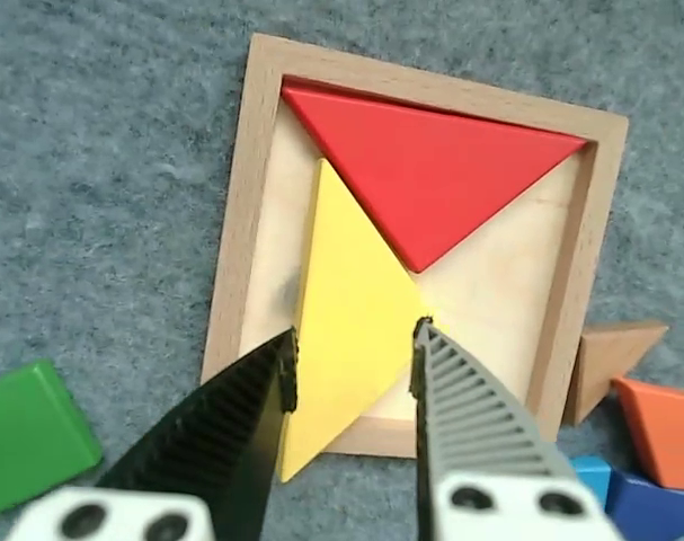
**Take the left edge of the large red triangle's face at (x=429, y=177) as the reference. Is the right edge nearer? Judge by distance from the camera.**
no

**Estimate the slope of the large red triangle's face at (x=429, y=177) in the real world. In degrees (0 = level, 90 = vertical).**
1 degree

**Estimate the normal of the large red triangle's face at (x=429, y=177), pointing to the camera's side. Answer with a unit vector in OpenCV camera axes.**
x=0.19, y=0.10, z=-0.98

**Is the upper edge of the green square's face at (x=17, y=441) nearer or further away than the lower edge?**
nearer

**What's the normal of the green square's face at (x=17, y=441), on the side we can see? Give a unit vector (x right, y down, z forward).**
x=0.19, y=0.14, z=-0.97

